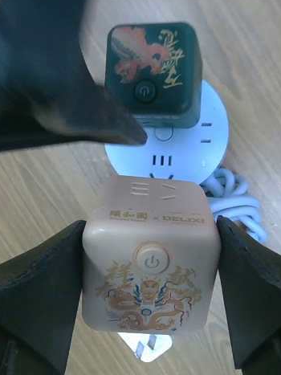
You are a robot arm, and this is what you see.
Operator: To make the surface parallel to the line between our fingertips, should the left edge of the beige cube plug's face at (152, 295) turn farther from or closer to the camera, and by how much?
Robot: Turn it 2 degrees farther from the camera
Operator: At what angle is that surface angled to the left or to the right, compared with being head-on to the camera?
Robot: 0 degrees
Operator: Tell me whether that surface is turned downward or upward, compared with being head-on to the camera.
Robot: Down
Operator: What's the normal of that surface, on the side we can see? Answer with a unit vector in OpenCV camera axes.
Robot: (-0.03, 0.40, -0.92)
